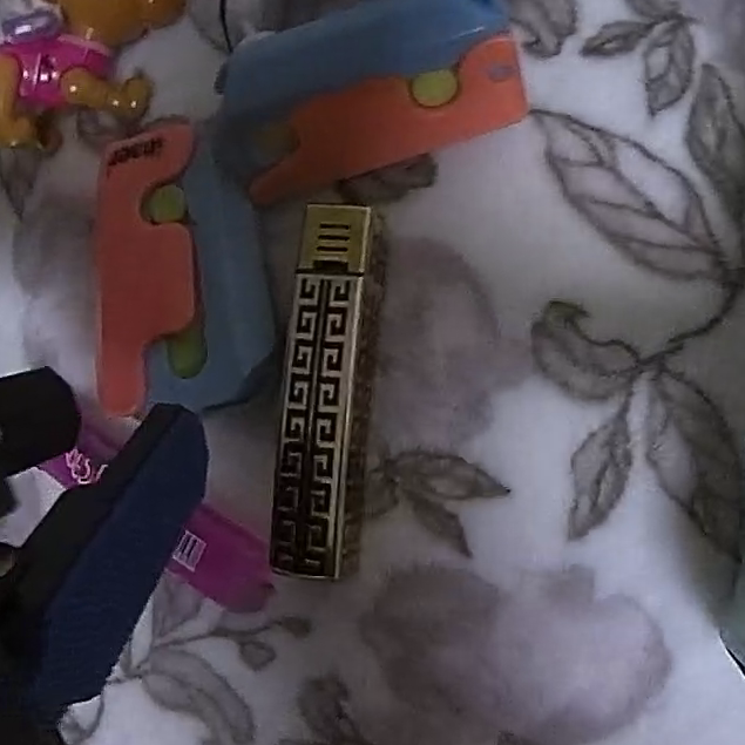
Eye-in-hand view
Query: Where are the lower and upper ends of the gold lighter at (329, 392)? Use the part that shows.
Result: (313, 578) and (350, 205)
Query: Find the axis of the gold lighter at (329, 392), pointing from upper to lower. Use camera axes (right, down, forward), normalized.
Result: [-0.10, 0.99, -0.09]
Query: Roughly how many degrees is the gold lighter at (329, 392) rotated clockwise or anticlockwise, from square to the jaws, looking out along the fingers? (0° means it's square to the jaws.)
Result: 5° clockwise
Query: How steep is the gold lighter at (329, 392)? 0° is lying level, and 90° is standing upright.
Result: 0°
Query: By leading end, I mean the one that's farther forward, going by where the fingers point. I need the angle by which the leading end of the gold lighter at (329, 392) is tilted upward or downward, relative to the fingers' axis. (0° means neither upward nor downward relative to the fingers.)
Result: 56° upward
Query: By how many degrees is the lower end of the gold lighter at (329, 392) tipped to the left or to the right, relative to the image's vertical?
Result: 6° to the left
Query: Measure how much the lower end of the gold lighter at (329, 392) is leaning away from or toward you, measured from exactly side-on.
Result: 3° toward me
